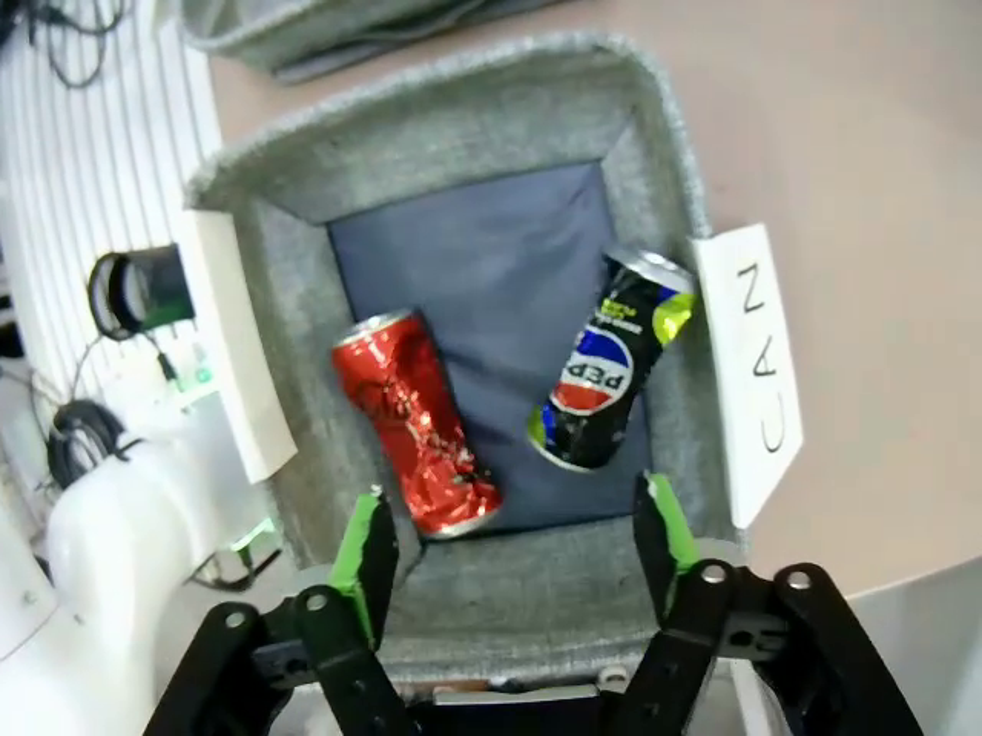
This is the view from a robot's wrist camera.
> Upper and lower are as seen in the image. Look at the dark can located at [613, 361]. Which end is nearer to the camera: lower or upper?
upper
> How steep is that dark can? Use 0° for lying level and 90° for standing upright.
12 deg
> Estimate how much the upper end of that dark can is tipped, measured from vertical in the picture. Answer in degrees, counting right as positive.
29
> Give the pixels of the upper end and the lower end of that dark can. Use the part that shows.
[667, 259] and [556, 462]
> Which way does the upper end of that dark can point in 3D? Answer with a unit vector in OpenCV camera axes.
[0.35, -0.81, -0.47]
